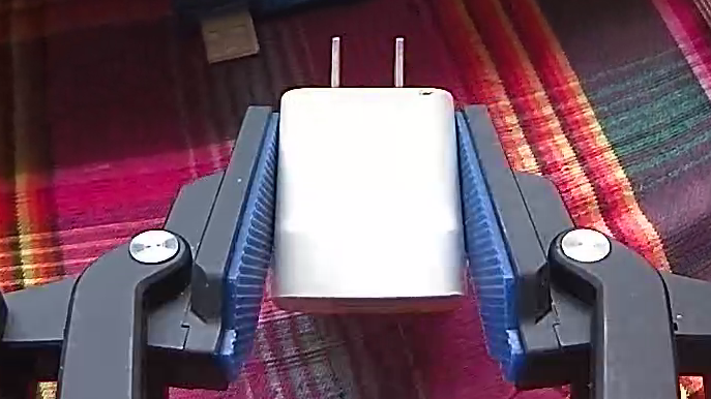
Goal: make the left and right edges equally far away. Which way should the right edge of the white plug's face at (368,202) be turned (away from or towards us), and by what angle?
turn it 4 degrees towards us
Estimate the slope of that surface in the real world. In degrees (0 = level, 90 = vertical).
2 degrees
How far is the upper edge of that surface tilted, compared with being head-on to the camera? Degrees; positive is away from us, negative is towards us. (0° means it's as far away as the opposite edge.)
18
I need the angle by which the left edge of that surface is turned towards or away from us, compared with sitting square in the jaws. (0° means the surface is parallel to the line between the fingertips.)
2 degrees towards us
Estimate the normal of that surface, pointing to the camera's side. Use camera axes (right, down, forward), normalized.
(0.04, -0.32, -0.95)
